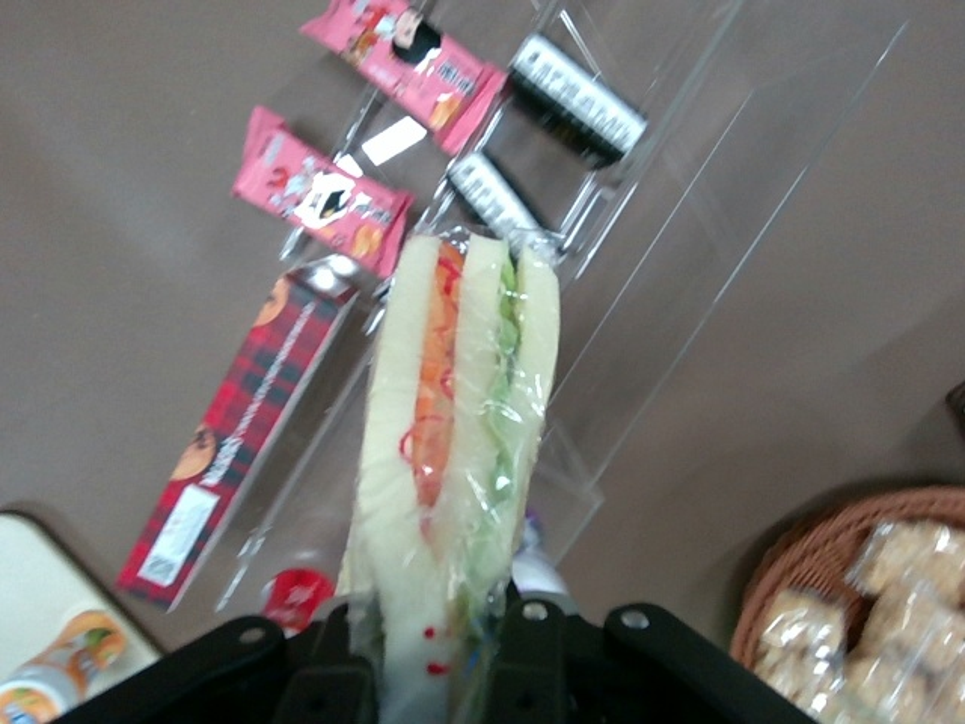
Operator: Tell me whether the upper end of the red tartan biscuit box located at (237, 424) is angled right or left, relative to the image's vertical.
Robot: right
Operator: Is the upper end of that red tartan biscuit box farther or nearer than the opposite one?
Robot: nearer
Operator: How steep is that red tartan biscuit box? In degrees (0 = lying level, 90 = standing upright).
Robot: 0°
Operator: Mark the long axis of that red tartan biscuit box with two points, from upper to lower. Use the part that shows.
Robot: (321, 276) and (140, 597)
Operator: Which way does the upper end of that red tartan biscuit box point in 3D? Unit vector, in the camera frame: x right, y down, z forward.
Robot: [0.53, -0.83, -0.17]
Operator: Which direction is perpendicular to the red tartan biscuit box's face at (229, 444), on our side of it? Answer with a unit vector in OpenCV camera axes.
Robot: [0.08, 0.24, -0.97]
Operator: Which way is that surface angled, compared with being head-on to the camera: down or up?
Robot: down
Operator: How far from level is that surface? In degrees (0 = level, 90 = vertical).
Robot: 3°
